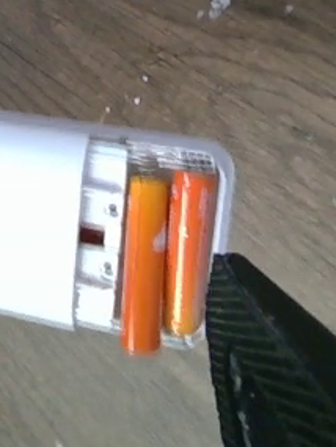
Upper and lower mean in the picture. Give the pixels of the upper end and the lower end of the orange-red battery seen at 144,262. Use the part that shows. 148,176 and 140,354
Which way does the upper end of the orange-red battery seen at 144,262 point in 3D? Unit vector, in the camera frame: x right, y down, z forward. x=0.06, y=-0.97, z=-0.23
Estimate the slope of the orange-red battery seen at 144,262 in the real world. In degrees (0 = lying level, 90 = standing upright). 1°.
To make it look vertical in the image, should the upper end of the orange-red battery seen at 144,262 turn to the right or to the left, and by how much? Turn it 2° left.
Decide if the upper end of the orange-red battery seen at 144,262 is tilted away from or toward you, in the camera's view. Toward.
